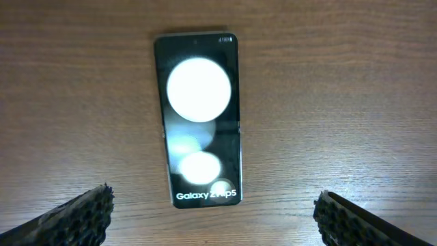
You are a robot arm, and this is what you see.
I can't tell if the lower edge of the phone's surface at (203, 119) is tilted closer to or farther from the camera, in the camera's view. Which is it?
farther from the camera
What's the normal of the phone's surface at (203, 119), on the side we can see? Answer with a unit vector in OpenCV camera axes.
(0.03, 0.24, -0.97)
